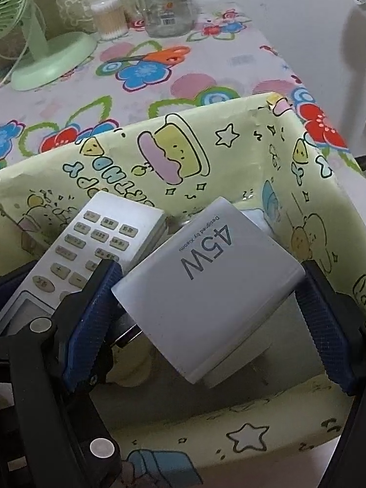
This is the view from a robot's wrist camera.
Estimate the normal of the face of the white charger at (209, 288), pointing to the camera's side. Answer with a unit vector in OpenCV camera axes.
(-0.15, -0.36, -0.92)
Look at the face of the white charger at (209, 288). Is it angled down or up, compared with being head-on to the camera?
up
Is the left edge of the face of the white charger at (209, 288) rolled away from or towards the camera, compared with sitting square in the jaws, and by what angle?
away by 5 degrees
